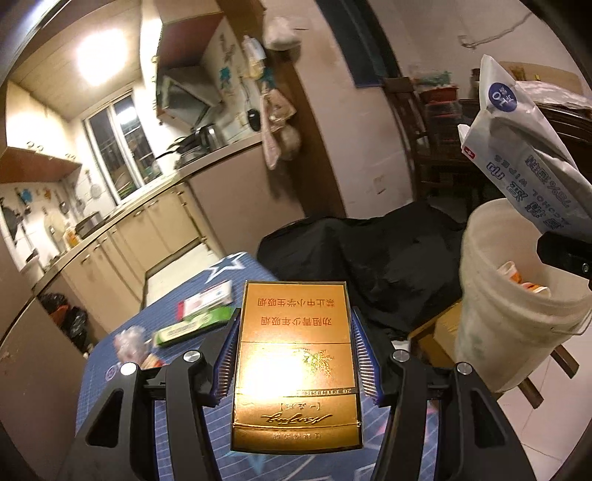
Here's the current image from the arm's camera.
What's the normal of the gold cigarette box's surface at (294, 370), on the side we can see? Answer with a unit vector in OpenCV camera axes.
[0.06, -0.70, -0.71]

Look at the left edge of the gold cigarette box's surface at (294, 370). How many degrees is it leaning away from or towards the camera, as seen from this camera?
3° towards the camera

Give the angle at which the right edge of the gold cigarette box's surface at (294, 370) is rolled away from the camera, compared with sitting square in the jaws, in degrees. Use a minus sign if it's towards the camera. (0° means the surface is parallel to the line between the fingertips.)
3

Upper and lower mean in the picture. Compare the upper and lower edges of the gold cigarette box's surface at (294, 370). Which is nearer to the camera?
the lower edge

